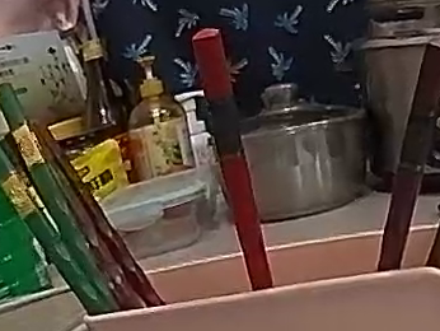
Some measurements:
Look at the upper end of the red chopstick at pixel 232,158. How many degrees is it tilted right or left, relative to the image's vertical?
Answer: 12° left.
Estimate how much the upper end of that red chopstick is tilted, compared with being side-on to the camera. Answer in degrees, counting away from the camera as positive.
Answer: -21
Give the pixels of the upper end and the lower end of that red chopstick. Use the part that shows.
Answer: 206,27 and 262,289
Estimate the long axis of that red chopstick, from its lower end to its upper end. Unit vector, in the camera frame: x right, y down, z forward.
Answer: [-0.23, -0.91, -0.36]
